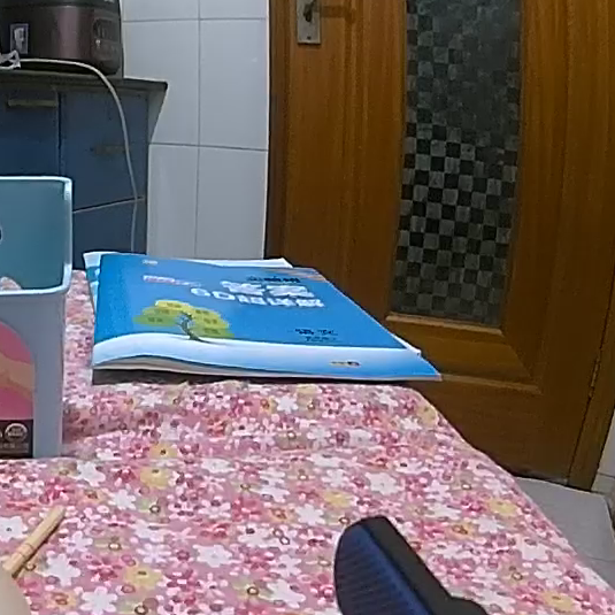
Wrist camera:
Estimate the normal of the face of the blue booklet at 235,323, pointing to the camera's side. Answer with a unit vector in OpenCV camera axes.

[0.15, -0.96, -0.22]

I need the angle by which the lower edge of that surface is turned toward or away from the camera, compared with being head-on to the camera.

Toward the camera by 75°

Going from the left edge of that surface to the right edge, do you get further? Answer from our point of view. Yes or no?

Yes

